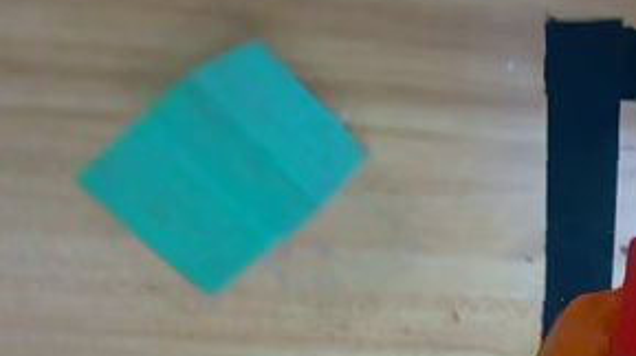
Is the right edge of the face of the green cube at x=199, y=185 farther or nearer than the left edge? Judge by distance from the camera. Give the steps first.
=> Normal (right, down, forward): [-0.32, 0.31, -0.89]
Result: nearer
